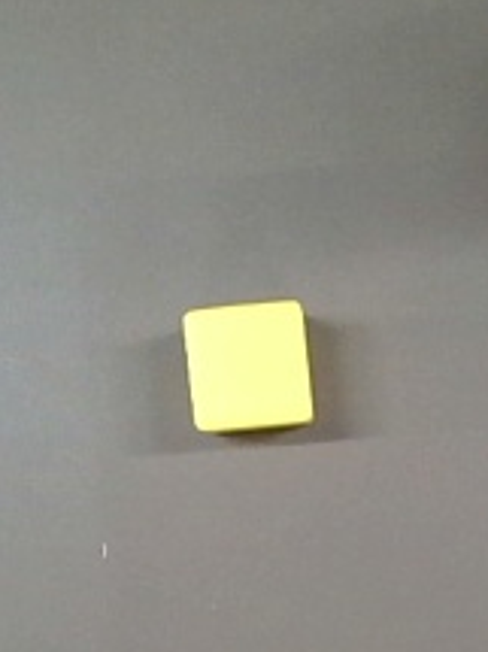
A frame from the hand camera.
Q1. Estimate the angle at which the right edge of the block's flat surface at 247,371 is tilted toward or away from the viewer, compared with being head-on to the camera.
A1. 1 degree toward the viewer

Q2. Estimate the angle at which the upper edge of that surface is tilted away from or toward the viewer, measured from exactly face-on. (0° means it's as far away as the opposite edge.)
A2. 5 degrees away from the viewer

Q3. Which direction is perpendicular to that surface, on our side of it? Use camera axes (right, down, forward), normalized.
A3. x=-0.01, y=-0.12, z=-0.99

